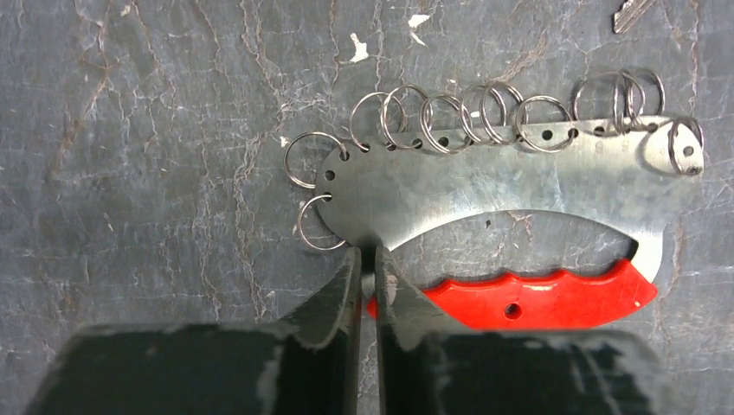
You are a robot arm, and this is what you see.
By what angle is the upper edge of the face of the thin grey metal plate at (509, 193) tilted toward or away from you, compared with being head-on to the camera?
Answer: 6° toward.
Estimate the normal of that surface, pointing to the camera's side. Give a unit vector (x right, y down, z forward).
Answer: [-0.03, 0.14, -0.99]
